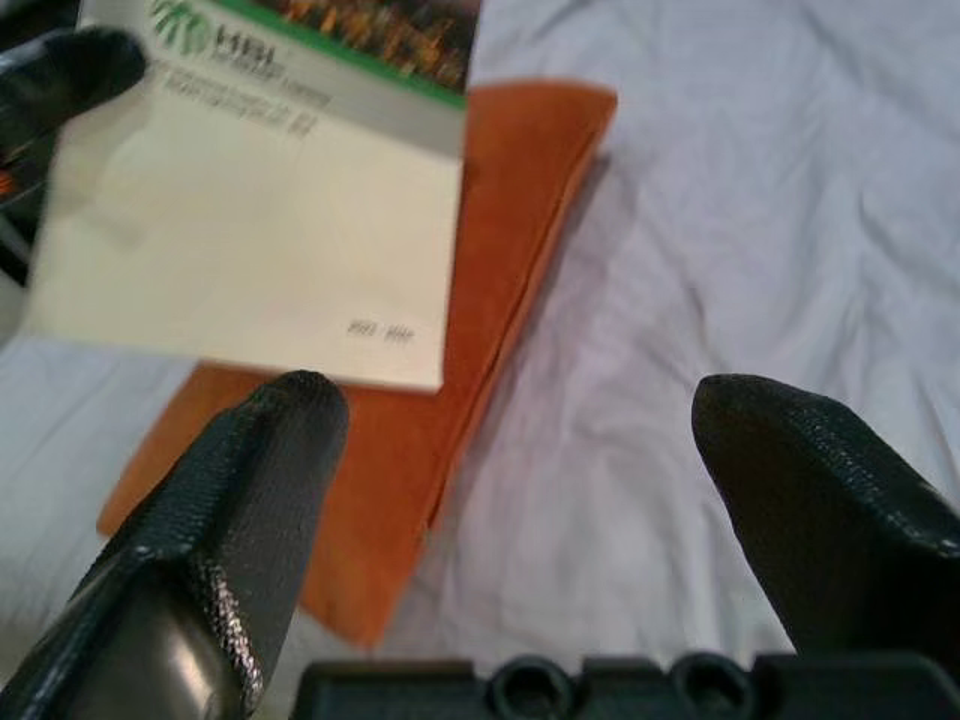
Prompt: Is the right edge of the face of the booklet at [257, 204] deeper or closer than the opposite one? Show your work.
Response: Normal (right, down, forward): (0.58, -0.03, -0.82)
Result: deeper

